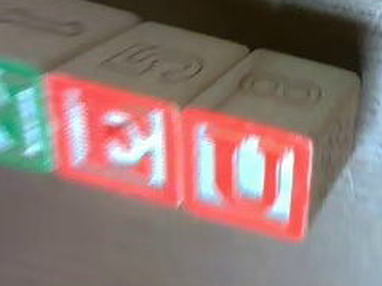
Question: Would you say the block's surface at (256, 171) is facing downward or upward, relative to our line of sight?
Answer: downward

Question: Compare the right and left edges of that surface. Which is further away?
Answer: the left edge

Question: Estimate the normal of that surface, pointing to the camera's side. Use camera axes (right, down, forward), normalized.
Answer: [-0.53, 0.51, -0.68]

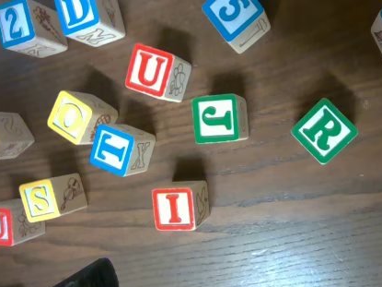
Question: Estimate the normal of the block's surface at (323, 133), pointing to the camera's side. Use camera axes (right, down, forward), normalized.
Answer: [-0.40, 0.04, -0.92]

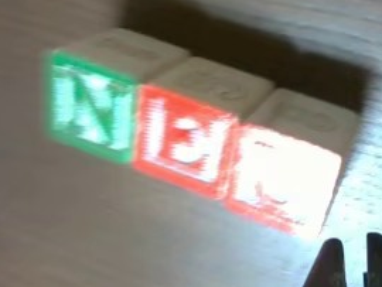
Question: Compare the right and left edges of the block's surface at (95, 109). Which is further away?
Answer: the left edge

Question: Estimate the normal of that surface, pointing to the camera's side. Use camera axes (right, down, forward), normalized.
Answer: [-0.48, 0.41, -0.78]

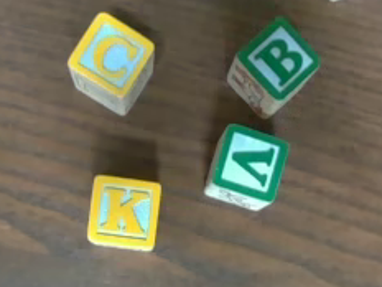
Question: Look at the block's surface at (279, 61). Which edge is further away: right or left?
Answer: the right edge

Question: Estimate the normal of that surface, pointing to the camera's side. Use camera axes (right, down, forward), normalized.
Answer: [0.09, -0.22, -0.97]

